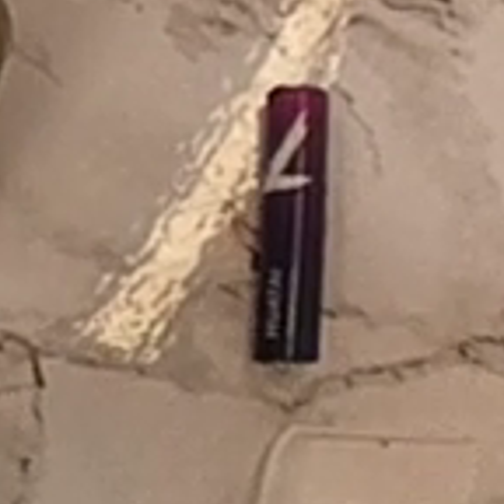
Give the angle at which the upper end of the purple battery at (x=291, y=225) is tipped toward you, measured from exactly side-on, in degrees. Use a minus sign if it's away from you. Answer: -7
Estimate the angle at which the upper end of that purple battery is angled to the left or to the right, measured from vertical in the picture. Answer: right by 2 degrees
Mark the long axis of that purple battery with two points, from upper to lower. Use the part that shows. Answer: (x=294, y=88) and (x=284, y=362)
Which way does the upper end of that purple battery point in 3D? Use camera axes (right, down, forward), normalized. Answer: [0.03, -0.99, 0.11]
